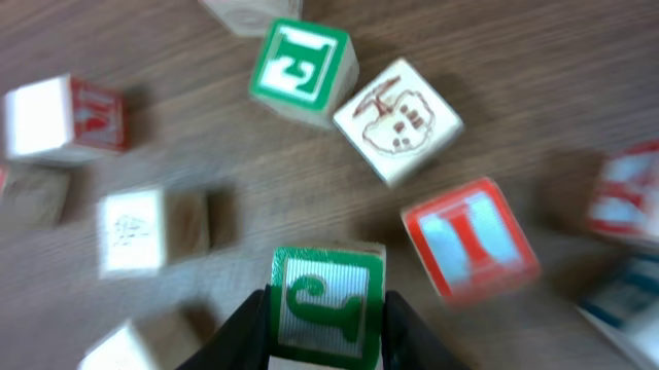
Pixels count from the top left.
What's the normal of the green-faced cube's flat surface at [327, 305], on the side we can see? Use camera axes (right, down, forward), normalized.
x=-0.11, y=0.00, z=-0.99
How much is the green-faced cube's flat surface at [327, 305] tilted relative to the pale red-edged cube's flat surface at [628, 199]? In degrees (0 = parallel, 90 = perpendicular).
84 degrees
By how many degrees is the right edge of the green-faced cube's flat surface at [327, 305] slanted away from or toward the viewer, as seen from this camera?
Toward by 7 degrees
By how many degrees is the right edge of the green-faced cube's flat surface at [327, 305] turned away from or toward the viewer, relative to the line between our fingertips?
Toward by 7 degrees
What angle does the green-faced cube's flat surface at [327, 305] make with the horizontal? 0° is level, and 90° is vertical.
7 degrees
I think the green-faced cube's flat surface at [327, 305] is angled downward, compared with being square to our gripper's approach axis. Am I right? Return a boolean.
False
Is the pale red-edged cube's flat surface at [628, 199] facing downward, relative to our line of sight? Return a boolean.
False
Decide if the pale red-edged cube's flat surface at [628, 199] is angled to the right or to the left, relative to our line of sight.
Left
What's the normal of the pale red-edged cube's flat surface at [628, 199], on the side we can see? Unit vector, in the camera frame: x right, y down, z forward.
x=-0.94, y=-0.26, z=0.21
